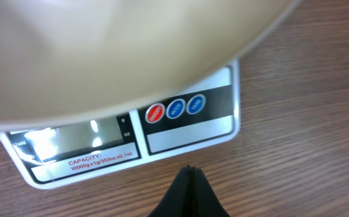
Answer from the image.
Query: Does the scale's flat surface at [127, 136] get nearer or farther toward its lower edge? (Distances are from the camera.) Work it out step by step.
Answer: Normal (right, down, forward): [0.18, 0.33, -0.93]
Result: farther
